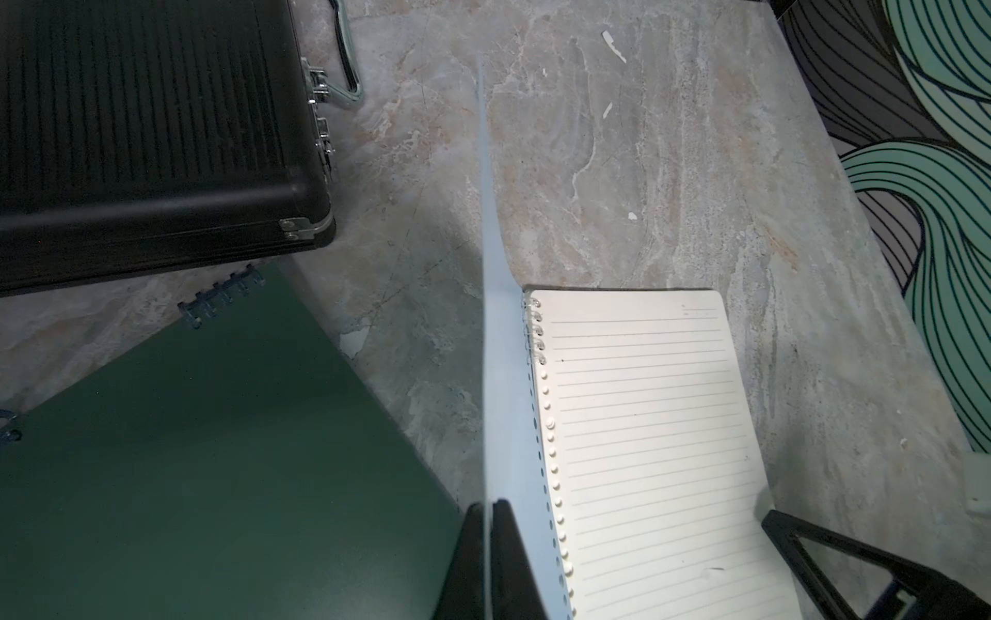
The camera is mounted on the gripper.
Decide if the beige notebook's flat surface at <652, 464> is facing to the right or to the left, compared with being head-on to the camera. to the right
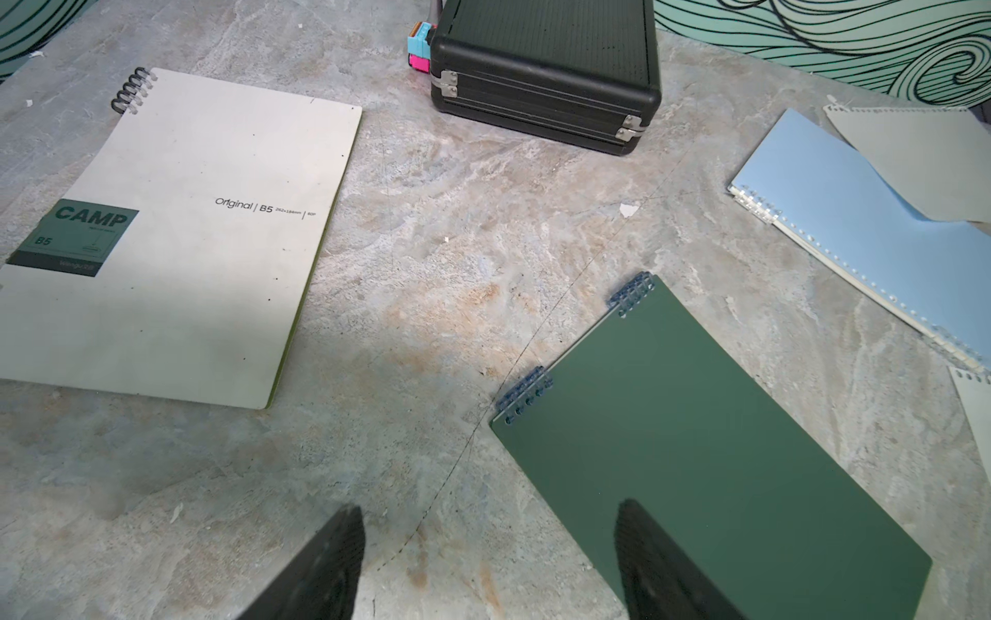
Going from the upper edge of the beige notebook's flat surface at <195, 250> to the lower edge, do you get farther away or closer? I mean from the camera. closer
